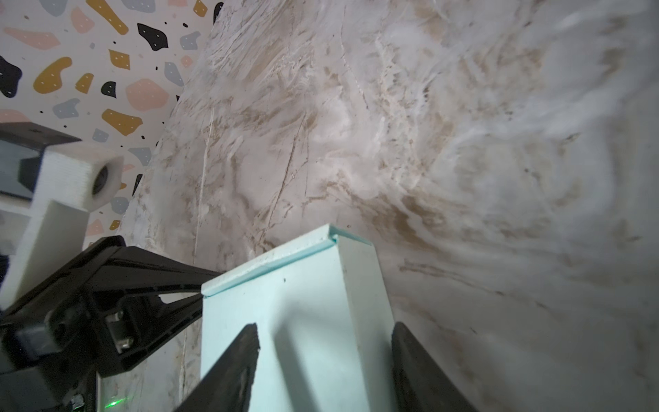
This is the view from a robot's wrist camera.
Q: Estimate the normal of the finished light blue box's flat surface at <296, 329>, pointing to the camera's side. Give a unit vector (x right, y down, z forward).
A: (-0.57, -0.22, -0.80)
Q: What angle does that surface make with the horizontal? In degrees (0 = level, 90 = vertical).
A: 1 deg.
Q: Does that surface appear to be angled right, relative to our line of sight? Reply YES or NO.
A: NO
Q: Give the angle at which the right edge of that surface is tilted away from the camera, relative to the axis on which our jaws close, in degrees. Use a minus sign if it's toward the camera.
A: -36
